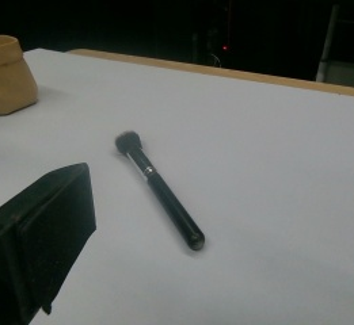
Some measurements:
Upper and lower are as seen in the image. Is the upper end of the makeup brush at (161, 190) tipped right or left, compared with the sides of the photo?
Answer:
Left.
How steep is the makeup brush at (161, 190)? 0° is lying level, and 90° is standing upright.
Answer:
1°.
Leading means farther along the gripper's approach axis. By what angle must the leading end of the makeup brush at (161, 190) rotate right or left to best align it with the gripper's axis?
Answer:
Turn it right by 31°.
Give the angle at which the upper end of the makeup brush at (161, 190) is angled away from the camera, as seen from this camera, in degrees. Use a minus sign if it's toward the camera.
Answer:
50
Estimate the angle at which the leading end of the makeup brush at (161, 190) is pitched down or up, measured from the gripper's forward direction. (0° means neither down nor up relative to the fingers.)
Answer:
Up by 17°.
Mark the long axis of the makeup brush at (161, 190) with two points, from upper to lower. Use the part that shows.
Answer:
(122, 133) and (201, 247)
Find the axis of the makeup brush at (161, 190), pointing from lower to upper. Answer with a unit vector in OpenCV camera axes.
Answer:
(-0.43, -0.49, 0.76)
